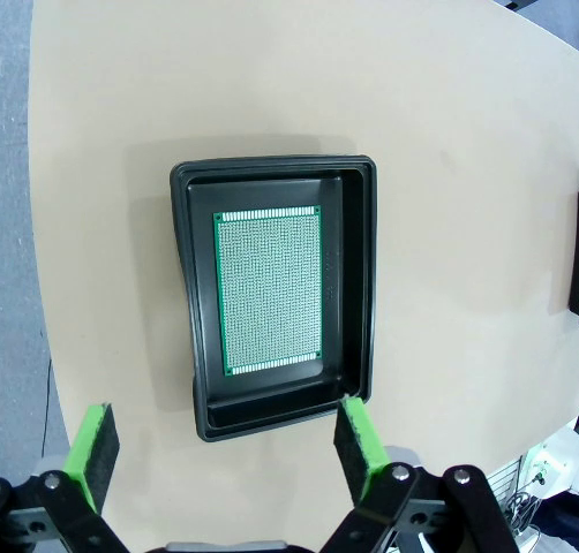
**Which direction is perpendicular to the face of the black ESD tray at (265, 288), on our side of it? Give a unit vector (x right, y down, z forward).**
(0.40, 0.22, -0.89)

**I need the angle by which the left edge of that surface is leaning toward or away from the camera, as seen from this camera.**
Toward the camera by 21 degrees

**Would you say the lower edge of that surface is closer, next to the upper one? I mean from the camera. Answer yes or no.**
No

